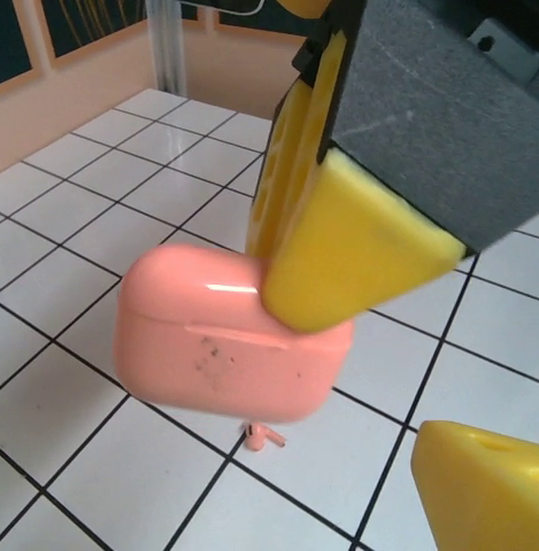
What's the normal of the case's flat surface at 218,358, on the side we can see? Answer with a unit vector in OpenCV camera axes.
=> x=0.13, y=0.39, z=-0.91
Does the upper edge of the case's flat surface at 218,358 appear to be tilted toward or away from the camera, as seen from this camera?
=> Toward
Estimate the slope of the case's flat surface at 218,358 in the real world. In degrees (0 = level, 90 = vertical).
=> 68 degrees
